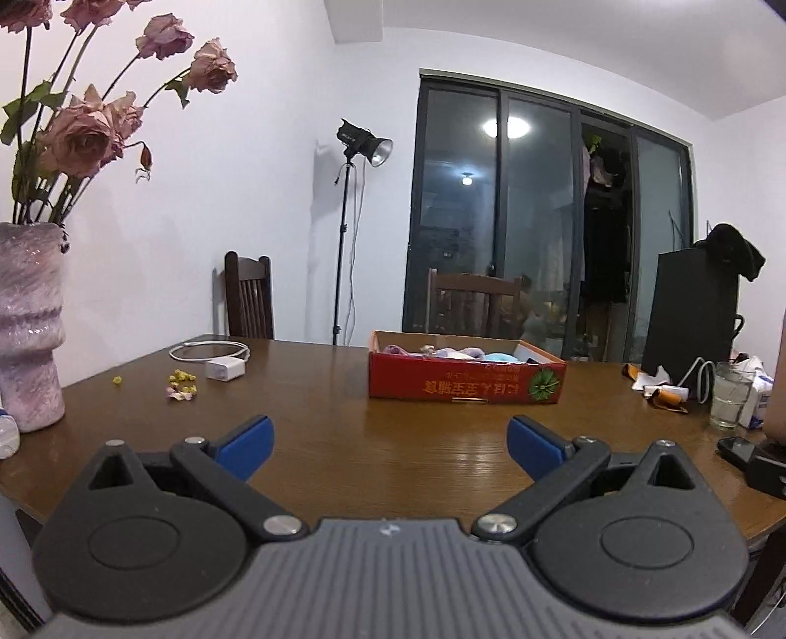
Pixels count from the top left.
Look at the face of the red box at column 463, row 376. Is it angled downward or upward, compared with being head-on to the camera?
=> down
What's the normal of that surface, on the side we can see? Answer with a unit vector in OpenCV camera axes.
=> (0.03, 0.15, -0.99)
